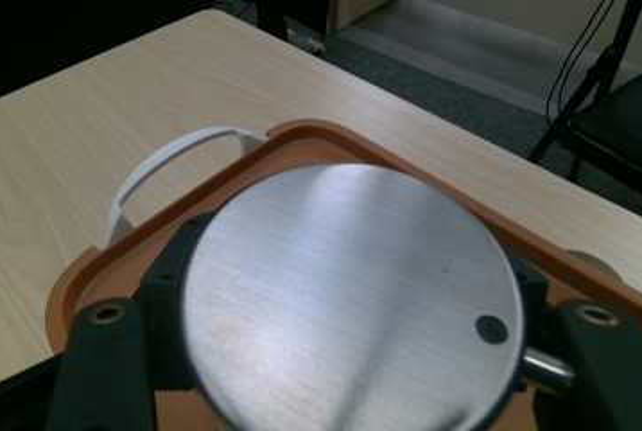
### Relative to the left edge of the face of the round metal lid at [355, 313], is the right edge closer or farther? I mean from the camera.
farther

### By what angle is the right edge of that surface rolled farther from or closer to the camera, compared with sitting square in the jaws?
0°

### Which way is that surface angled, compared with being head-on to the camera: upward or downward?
up

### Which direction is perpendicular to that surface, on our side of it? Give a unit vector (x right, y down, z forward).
(0.07, -0.62, -0.78)

